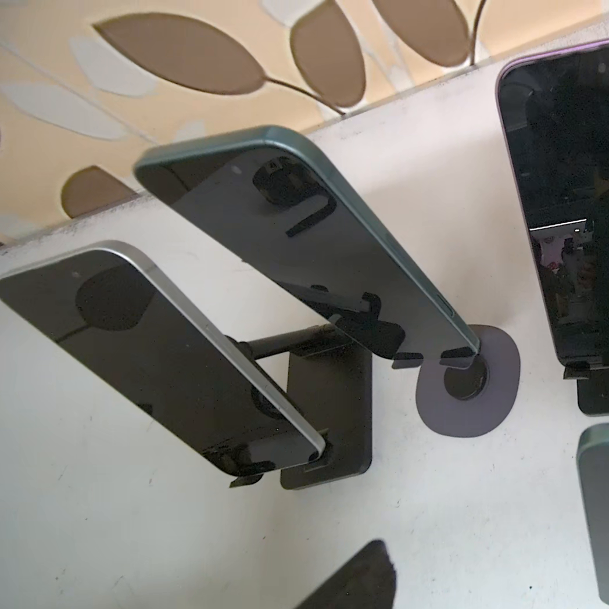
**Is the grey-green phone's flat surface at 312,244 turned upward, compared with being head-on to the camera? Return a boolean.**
False

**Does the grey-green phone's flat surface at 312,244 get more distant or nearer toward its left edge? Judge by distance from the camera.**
More distant.

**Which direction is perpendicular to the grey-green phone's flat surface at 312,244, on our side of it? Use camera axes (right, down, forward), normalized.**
(-0.32, 0.85, -0.41)

